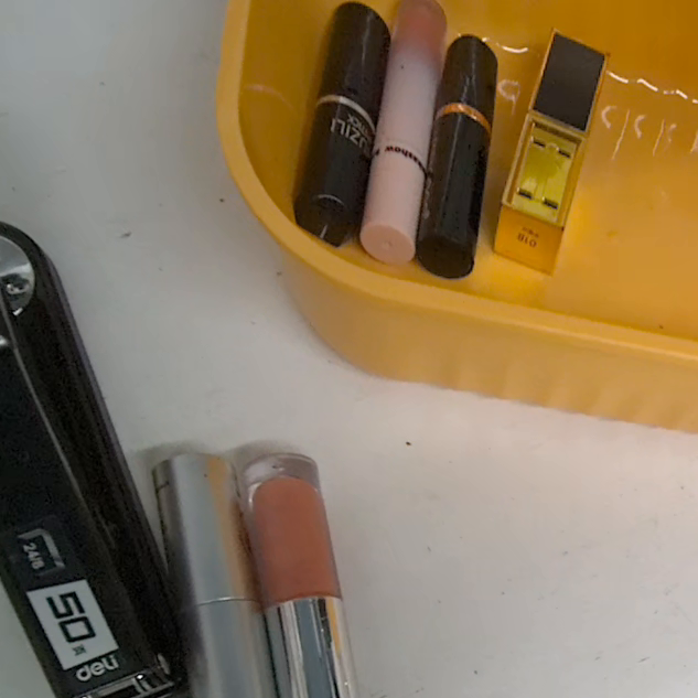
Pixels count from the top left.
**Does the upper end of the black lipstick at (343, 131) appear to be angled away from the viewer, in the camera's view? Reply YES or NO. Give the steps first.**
Ends: upper (367, 7); lower (321, 242)
Axis, lower to upper (right, down, forward): x=0.23, y=-0.89, z=0.39
Result: YES

